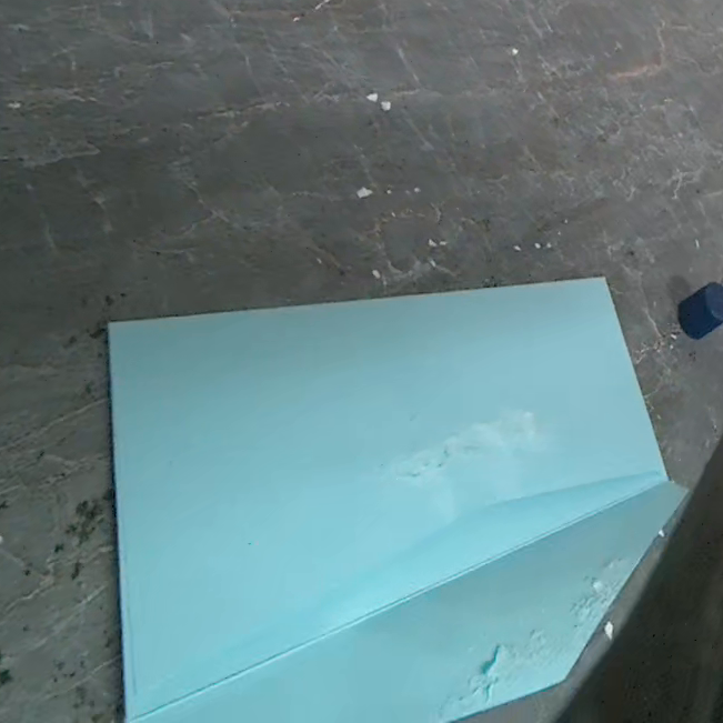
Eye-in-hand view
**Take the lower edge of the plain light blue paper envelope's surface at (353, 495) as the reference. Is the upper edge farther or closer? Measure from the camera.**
farther

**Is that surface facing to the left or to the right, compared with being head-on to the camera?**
right

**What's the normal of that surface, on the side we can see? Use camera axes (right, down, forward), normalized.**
[0.46, -0.39, -0.80]

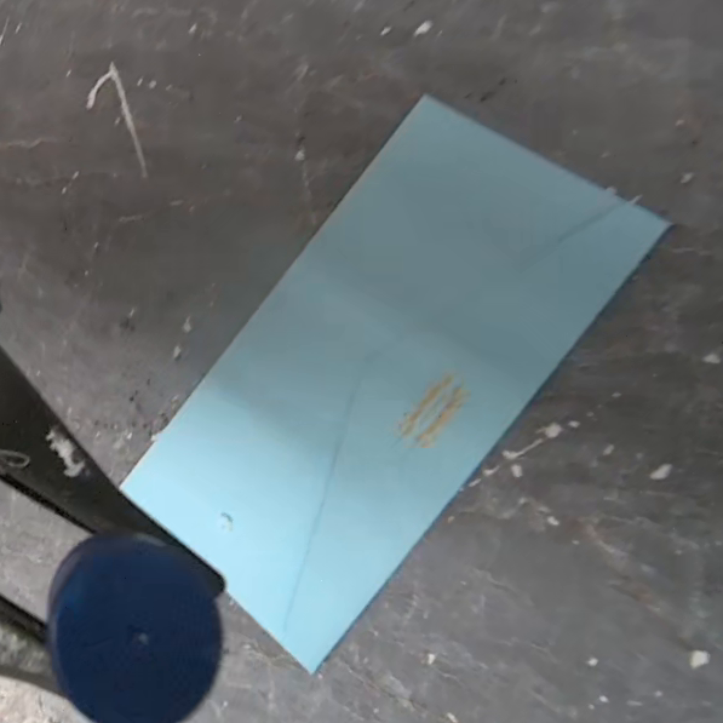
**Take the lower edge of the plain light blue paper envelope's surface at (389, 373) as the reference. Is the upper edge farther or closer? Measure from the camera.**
farther

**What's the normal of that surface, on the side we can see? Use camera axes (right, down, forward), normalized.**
[-0.03, -0.27, -0.96]

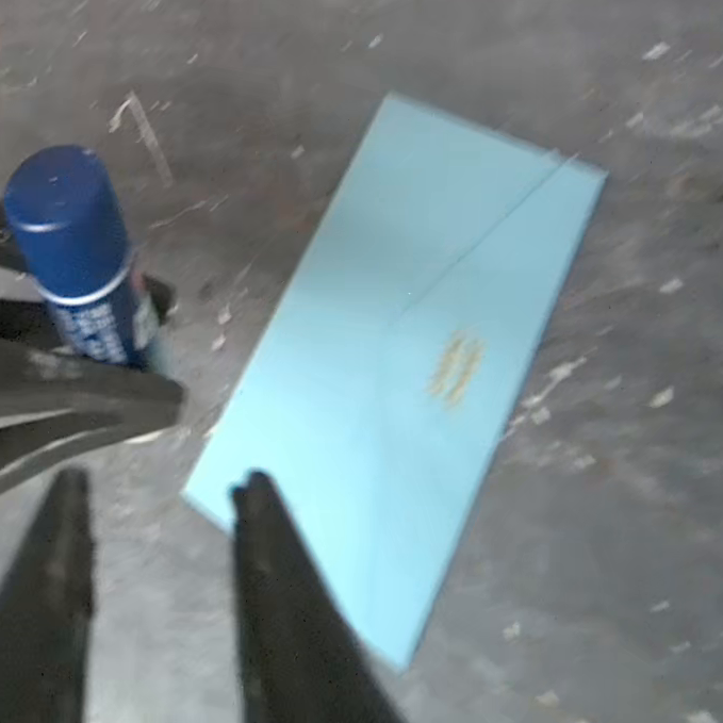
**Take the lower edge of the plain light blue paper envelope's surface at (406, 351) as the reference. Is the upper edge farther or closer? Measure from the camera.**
farther

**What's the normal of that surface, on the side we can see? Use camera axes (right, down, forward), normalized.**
[-0.09, -0.19, -0.98]

